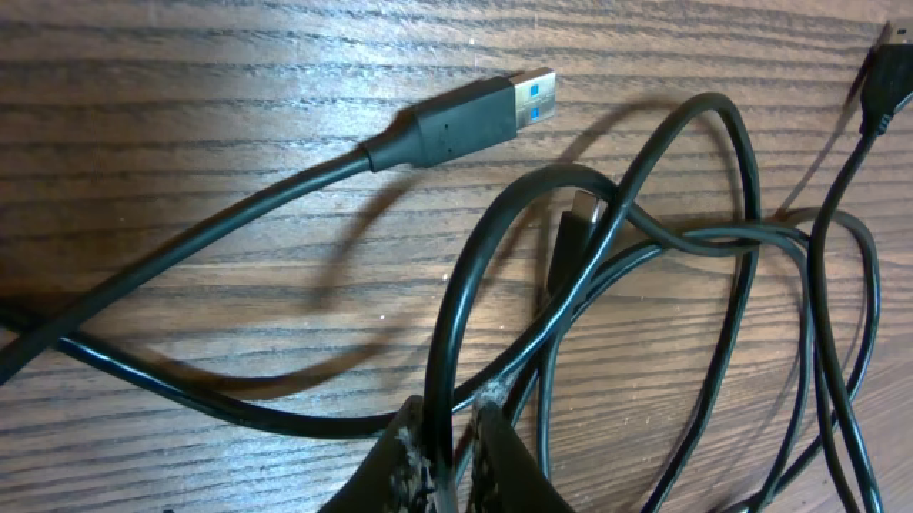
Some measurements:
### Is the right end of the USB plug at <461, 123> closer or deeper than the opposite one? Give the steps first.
Ends: right <558, 87>; left <367, 158>
Axis, left to right (right, down, forward): (0.89, -0.40, 0.23)
Result: deeper

